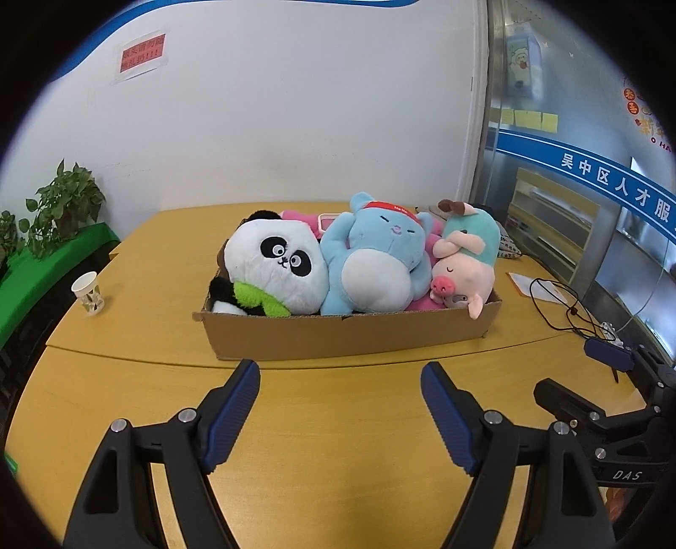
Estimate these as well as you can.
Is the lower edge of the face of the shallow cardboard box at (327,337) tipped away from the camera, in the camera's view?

Yes

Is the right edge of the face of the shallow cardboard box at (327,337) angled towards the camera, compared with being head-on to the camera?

No

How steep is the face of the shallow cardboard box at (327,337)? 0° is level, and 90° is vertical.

87 degrees

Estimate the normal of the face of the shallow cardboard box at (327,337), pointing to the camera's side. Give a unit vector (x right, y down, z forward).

(0.16, 0.58, -0.80)

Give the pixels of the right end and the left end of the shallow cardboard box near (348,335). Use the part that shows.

(503,319) and (193,341)

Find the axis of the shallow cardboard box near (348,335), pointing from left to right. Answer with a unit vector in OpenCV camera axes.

(0.98, -0.02, 0.18)

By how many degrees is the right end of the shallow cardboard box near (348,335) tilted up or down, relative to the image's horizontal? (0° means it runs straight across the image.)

Up by 4 degrees

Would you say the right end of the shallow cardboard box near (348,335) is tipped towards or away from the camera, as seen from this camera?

Away

